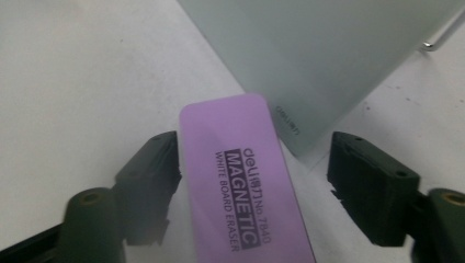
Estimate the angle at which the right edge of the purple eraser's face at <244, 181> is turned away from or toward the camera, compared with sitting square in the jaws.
Toward by 2 degrees.

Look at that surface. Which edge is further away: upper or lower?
Upper.

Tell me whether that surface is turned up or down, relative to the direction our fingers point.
Up.

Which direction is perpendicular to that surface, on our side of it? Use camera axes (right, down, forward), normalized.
x=-0.02, y=-0.42, z=-0.91

